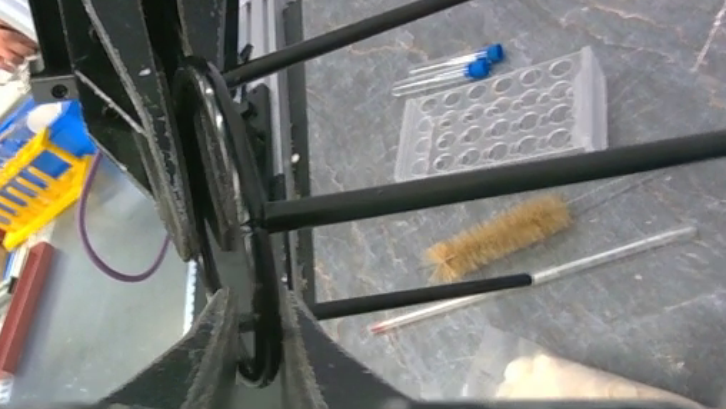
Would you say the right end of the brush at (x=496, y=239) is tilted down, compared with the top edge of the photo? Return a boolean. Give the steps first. Ends: right (x=566, y=205); left (x=430, y=271)
Result: False
